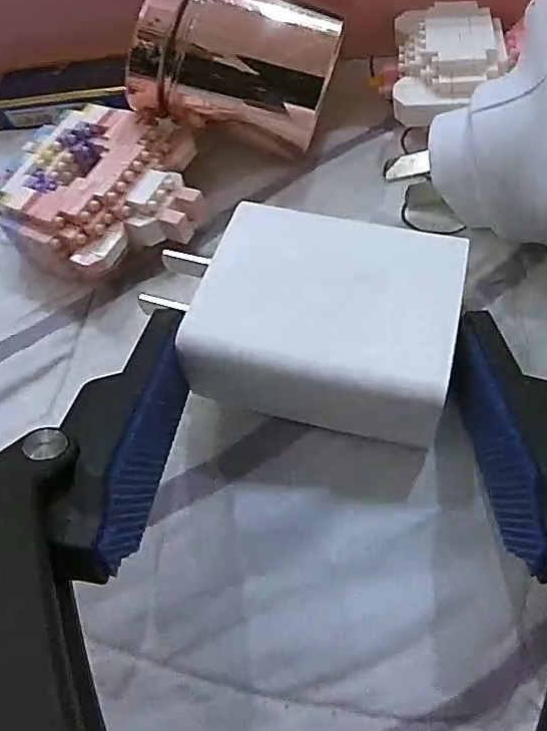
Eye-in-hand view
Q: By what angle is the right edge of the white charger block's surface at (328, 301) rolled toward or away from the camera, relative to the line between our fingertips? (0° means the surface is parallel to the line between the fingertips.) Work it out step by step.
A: Normal (right, down, forward): x=-0.09, y=-0.44, z=-0.89
Line between the fingertips: x=1.00, y=0.01, z=-0.07
Result: 2° toward
